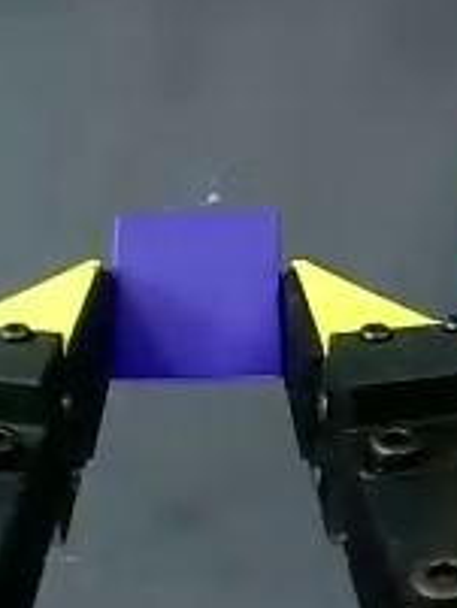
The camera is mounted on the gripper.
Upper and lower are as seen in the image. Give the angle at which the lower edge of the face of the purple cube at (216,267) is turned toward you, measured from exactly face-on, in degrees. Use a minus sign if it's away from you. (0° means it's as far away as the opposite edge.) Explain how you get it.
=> Normal (right, down, forward): x=0.01, y=-0.42, z=-0.91
Result: 28
